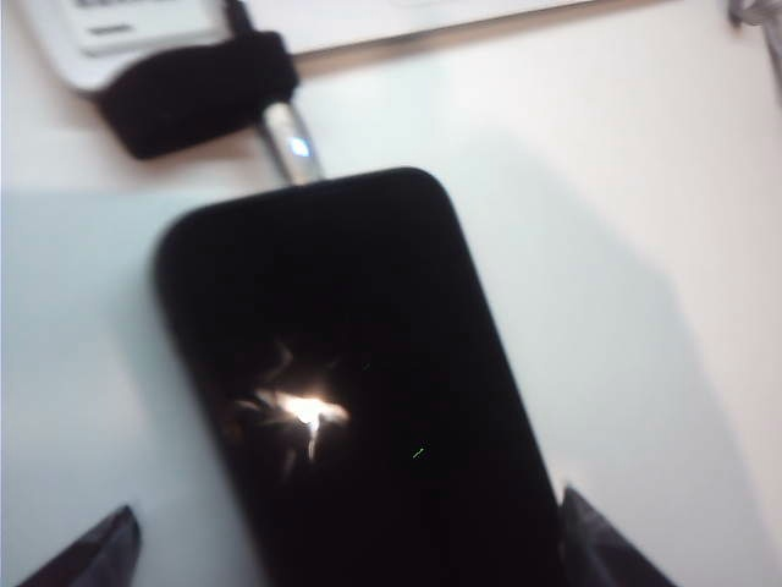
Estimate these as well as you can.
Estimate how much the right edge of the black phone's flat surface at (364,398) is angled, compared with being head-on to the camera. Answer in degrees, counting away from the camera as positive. 31
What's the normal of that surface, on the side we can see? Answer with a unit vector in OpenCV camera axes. [0.55, -0.15, -0.82]
